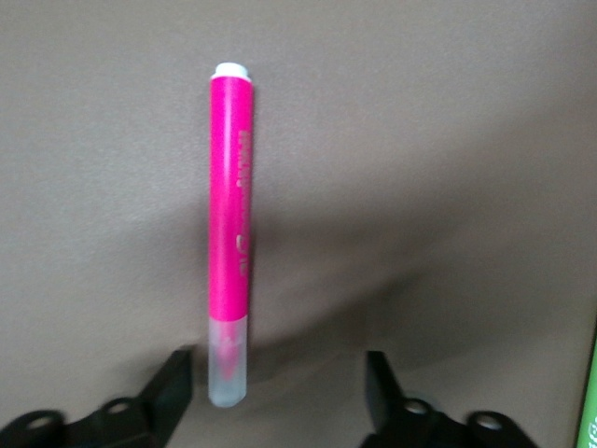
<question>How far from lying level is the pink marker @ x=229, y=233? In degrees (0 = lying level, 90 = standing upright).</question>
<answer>2 degrees</answer>
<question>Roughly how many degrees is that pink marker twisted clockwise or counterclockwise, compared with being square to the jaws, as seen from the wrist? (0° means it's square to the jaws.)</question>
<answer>clockwise by 4 degrees</answer>
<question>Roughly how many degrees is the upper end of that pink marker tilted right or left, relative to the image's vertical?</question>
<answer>right by 1 degree</answer>
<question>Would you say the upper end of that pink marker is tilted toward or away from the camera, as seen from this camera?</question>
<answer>toward</answer>
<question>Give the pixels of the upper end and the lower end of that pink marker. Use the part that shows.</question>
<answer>x=233, y=62 and x=226, y=407</answer>
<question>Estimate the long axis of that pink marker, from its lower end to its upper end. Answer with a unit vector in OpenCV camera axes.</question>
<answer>x=0.05, y=-0.99, z=-0.13</answer>
